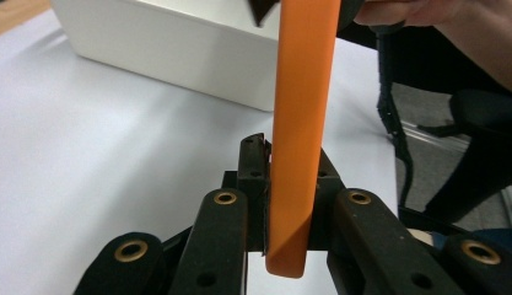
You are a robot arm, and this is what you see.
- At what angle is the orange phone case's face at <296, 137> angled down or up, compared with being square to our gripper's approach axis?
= Down by 2°
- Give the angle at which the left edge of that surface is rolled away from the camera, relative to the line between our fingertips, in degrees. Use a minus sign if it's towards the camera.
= 8
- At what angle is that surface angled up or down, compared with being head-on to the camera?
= Down by 17°
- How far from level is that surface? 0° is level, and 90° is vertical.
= 59°
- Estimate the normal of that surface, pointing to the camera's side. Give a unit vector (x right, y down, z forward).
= (-0.12, 0.33, -0.94)
